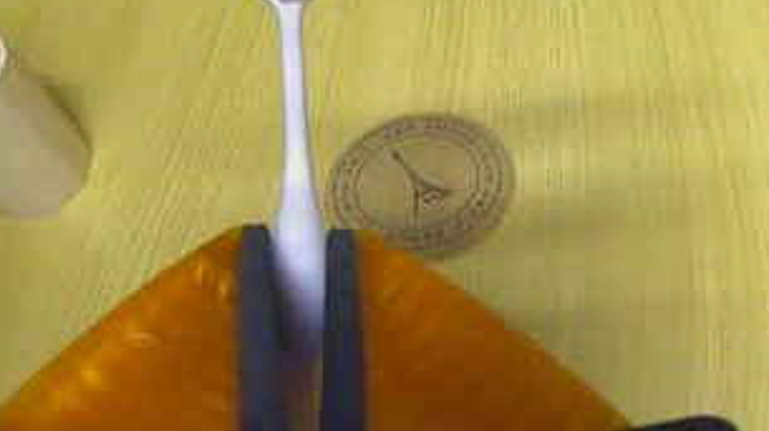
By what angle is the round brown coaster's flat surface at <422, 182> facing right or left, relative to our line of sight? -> 14° left.
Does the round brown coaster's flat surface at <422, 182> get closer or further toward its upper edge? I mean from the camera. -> Further.
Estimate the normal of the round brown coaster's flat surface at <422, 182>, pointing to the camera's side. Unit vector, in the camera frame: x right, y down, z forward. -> x=-0.26, y=-0.40, z=-0.88
